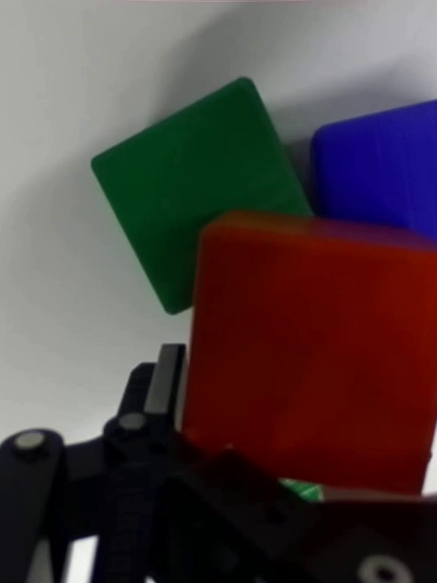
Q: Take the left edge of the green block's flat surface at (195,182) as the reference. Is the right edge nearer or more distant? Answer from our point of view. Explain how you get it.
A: Normal (right, down, forward): (-0.15, 0.22, -0.96)
Result: nearer
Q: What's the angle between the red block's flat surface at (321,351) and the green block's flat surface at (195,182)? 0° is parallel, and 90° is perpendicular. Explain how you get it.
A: Normal (right, down, forward): (-0.14, 0.21, -0.97)
Other normal: (-0.15, 0.22, -0.96)
Result: 1 degree
